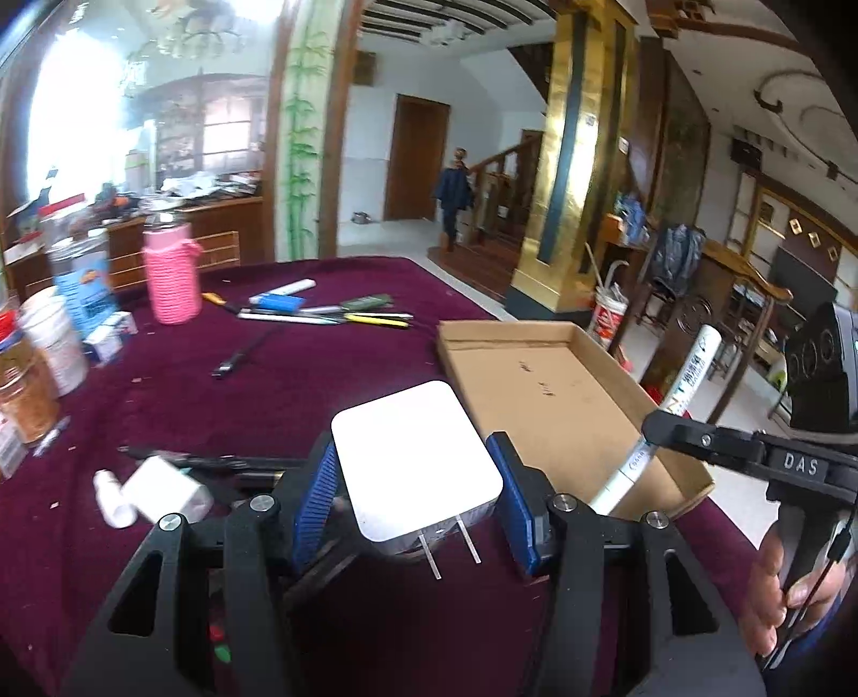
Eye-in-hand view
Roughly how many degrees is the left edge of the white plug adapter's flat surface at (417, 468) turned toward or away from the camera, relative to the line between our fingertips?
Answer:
5° away from the camera
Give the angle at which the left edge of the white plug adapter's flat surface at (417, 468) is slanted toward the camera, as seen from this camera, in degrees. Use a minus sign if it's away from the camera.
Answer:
-4
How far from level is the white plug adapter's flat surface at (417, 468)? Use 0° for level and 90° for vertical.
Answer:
14°
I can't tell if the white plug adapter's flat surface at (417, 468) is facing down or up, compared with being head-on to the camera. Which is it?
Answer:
up
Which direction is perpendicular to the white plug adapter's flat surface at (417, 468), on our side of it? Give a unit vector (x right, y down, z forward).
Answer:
[-0.04, -0.73, -0.68]
